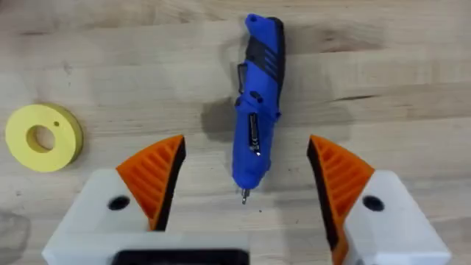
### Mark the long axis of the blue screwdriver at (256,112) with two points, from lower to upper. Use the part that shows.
(245,203) and (268,15)

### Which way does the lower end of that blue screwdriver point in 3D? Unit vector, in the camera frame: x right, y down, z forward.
(-0.11, 0.98, 0.17)

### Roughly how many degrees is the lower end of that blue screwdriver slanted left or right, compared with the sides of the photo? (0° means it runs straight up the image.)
Left by 7°

